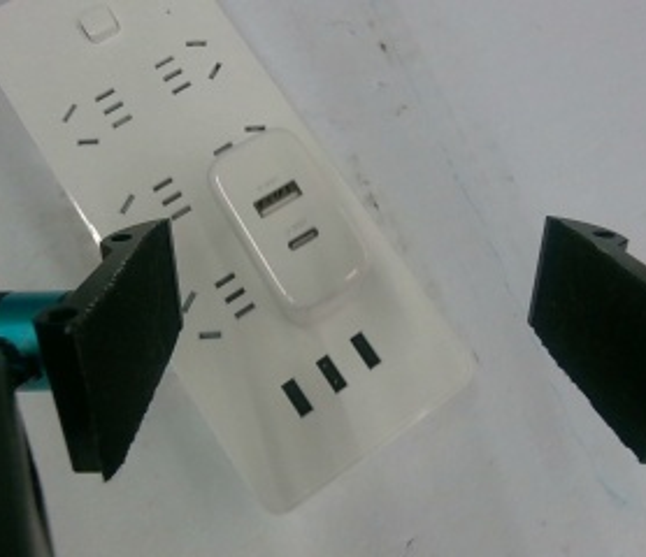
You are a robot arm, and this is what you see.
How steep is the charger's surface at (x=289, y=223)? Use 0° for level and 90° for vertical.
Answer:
1 degree
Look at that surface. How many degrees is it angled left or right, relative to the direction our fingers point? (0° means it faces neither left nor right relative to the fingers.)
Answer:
right by 3 degrees
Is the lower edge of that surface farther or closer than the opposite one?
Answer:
closer
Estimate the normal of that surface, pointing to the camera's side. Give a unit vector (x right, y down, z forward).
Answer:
x=0.07, y=-0.19, z=-0.98
